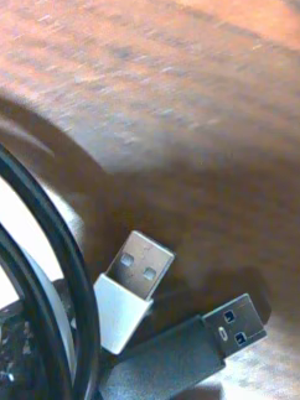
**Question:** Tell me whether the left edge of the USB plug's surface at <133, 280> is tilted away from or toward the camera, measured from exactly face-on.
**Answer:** away from the camera

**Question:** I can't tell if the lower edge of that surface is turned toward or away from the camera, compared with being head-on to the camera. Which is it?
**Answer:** away from the camera

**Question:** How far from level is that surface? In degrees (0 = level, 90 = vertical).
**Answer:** 5 deg

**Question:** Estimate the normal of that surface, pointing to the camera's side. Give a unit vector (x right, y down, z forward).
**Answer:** (-0.15, 0.07, -0.99)

